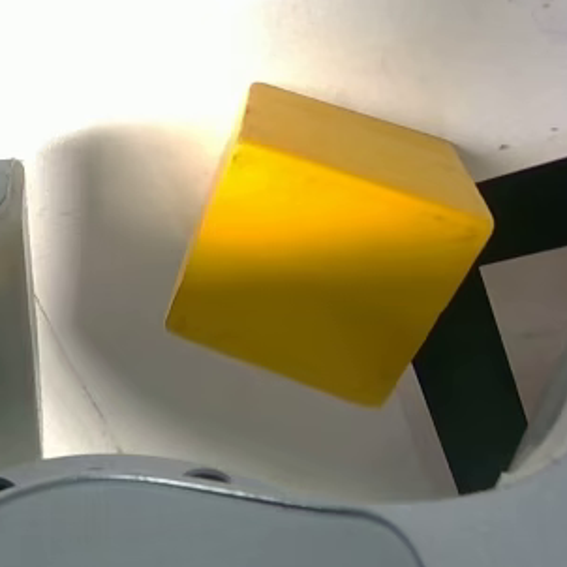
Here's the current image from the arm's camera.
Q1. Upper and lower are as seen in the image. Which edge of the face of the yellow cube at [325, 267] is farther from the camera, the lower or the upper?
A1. The lower edge.

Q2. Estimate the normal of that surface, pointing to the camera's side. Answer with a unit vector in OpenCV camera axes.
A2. [-0.03, 0.44, -0.90]

